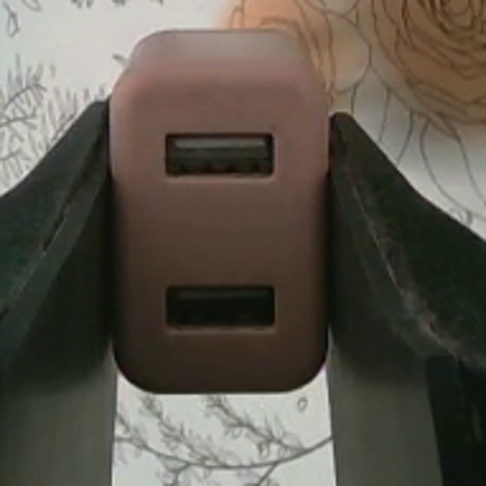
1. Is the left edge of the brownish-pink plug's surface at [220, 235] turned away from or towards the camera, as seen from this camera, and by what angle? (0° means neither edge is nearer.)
1° away.
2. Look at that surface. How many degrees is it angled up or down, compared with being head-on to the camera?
17° down.
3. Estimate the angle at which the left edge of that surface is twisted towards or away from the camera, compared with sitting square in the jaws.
0°.
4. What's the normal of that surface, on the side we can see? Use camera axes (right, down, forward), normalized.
(0.00, 0.30, -0.95)
